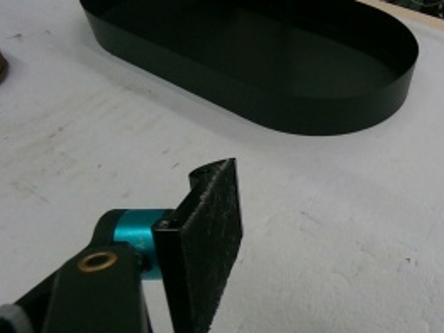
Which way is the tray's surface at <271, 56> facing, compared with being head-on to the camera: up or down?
up

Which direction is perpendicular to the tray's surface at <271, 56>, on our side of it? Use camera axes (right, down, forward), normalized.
x=-0.14, y=-0.71, z=-0.69

